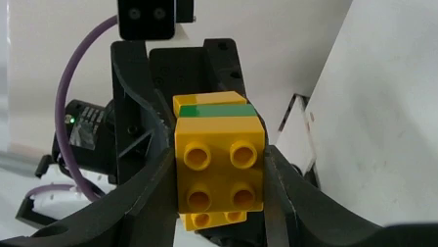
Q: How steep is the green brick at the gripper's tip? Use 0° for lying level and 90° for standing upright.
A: 73°
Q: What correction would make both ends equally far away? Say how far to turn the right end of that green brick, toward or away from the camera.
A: Turn it 2° away from the camera
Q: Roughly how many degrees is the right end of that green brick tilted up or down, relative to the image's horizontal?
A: 1° up
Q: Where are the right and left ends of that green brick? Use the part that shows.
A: (255, 110) and (179, 111)
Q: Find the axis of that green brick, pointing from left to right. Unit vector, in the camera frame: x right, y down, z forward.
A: x=1.00, y=-0.02, z=-0.03
